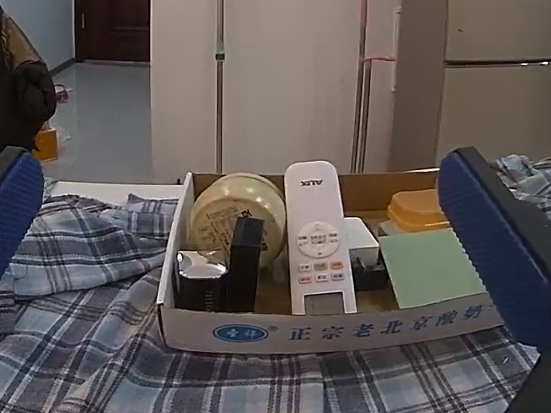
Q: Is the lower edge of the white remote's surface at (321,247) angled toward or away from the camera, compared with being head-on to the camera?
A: toward
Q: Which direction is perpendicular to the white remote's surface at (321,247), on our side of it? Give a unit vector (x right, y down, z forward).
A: (-0.03, -0.53, -0.84)
